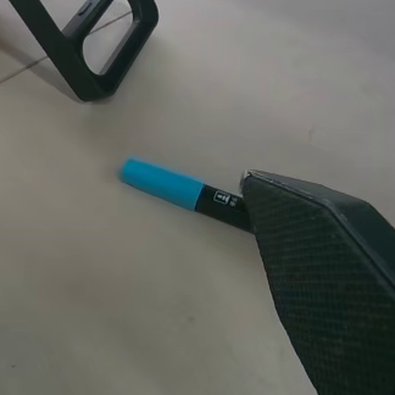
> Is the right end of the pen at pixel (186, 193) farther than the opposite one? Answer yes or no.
no
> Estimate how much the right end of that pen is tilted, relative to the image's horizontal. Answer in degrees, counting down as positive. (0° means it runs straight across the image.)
23
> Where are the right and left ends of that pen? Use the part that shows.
(254, 221) and (123, 166)
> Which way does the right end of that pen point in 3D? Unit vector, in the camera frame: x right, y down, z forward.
[0.90, 0.39, -0.17]
